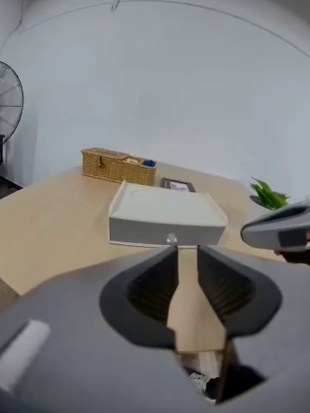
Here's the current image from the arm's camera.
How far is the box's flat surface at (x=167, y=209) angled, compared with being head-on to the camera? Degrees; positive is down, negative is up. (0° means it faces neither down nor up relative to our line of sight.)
-56

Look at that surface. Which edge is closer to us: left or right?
Left

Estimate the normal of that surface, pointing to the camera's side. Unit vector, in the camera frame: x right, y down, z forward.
(0.16, -0.82, -0.54)

